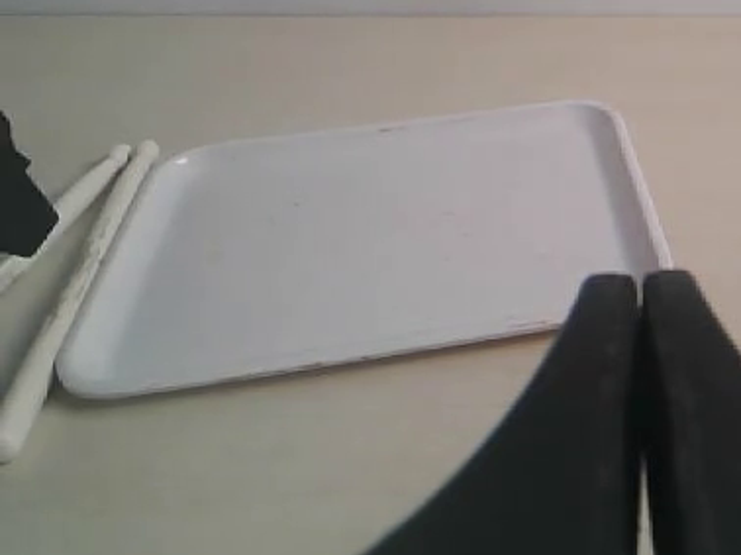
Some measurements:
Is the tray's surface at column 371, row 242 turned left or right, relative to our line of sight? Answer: Left.
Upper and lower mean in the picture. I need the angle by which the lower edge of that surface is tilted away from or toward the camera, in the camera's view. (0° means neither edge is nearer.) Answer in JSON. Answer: {"direction": "toward", "degrees": 53}
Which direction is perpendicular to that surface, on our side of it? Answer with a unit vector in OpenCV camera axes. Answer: [-0.18, -0.77, -0.62]
